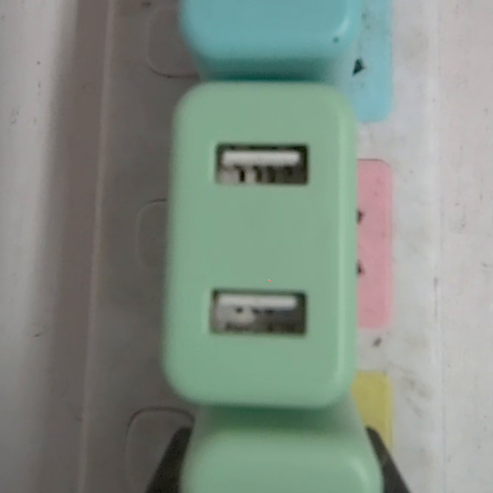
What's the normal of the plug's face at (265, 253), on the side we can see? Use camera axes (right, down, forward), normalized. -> x=-0.10, y=0.01, z=-1.00
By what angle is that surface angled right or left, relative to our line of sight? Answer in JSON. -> {"direction": "left", "degrees": 3}
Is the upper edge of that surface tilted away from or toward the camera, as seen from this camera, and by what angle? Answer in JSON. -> {"direction": "toward", "degrees": 2}
